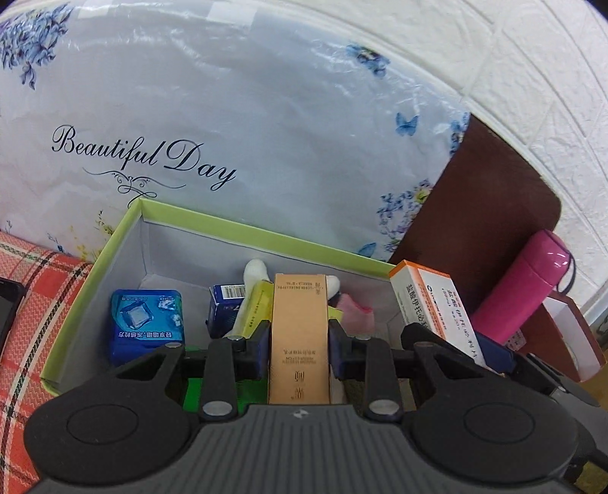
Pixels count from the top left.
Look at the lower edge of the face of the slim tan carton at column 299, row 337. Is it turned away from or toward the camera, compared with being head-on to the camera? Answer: toward
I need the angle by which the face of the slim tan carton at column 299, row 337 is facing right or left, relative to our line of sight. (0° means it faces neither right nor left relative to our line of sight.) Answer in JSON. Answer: {"direction": "right", "degrees": 1}
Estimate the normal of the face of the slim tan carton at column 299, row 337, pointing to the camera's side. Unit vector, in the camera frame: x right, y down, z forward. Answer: [0.03, -0.68, -0.74]
